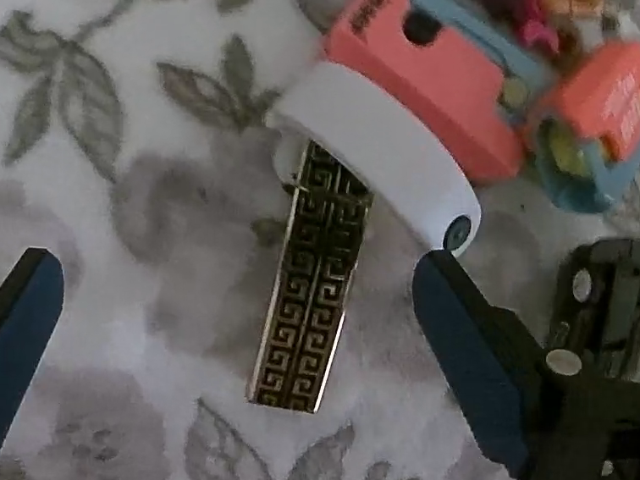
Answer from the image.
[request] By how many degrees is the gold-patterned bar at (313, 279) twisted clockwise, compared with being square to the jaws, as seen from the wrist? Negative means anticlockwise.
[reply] 11
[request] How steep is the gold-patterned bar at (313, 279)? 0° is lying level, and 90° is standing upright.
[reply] 11°
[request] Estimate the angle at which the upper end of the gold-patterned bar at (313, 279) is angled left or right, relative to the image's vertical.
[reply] right by 14°
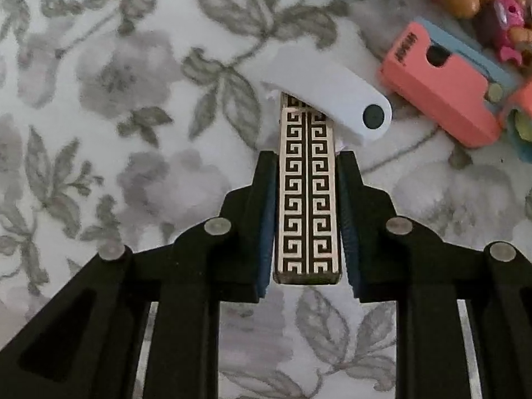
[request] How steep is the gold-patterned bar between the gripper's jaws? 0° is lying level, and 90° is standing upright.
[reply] 35°
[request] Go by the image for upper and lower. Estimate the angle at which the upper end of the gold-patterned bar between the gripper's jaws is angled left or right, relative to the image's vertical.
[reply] right by 1°
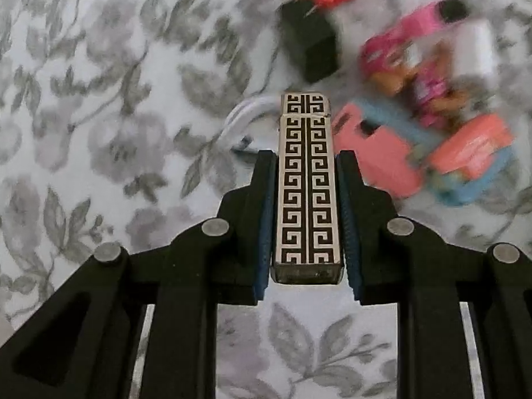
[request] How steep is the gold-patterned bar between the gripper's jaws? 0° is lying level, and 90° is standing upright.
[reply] 33°
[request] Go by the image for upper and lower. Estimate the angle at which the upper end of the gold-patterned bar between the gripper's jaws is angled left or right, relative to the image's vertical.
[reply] left by 1°
